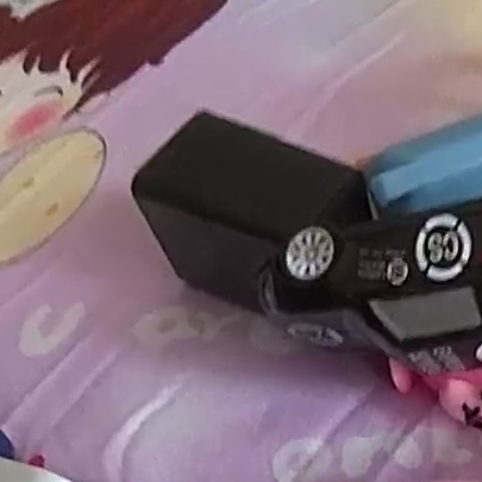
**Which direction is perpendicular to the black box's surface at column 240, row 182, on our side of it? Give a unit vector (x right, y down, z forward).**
x=-0.29, y=-0.60, z=-0.74

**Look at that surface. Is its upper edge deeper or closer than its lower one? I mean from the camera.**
deeper

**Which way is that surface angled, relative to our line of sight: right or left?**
left

